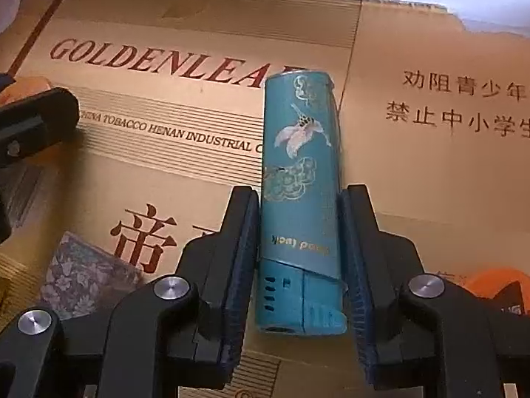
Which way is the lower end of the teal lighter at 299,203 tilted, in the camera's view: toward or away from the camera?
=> toward the camera
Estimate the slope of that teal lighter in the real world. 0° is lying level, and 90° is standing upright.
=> 4°
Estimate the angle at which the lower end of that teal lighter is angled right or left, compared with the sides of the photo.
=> 0°
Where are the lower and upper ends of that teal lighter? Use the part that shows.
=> 300,335 and 300,70
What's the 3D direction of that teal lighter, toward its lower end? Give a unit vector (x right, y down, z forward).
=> [-0.04, 0.90, -0.43]
